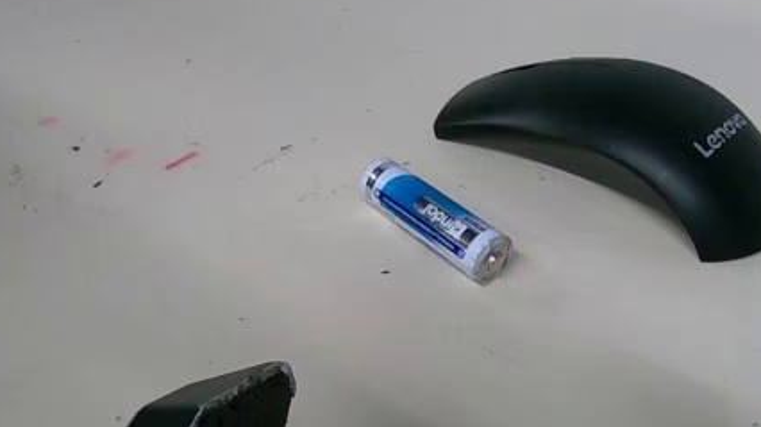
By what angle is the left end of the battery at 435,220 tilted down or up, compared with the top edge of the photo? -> up by 36 deg
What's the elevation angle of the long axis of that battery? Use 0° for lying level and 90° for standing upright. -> 2 deg
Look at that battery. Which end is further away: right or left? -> left
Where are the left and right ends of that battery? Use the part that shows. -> 366,170 and 503,268
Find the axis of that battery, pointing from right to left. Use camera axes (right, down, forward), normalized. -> (-0.60, -0.45, 0.66)
